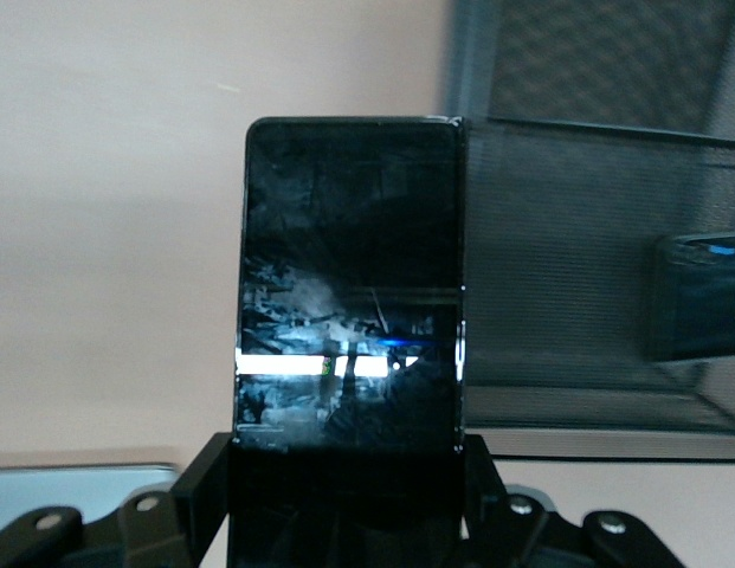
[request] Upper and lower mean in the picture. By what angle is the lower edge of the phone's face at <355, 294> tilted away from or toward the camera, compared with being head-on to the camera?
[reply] 6° toward
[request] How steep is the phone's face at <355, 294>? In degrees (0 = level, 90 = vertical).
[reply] 21°
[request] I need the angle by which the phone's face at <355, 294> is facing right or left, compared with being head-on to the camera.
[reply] 6° left
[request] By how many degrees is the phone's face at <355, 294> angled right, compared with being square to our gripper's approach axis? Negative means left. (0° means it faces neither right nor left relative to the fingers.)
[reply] -3
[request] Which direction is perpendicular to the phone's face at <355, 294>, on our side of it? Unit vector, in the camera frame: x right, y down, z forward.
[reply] (-0.08, -0.12, -0.99)
